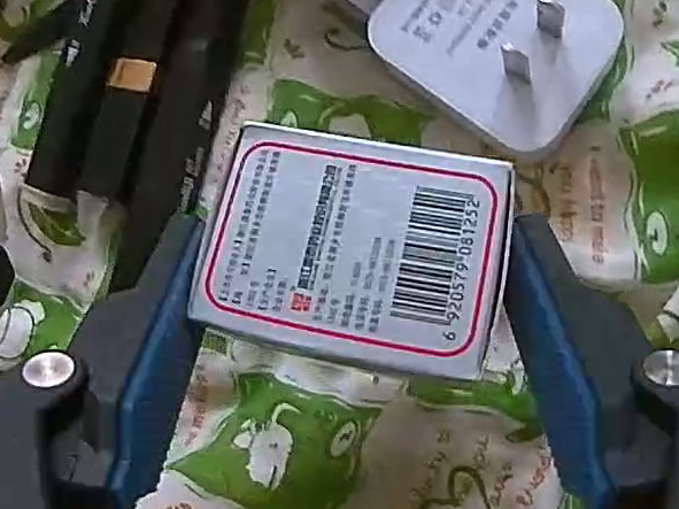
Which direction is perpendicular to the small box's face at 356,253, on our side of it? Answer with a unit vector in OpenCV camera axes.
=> (-0.14, -0.24, -0.96)
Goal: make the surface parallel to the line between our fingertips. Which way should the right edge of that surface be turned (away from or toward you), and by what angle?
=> Turn it away from me by 7°
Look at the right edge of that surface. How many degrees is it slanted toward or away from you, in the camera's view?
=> Toward by 7°
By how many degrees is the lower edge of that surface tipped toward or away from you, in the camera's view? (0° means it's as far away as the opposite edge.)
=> Toward by 14°
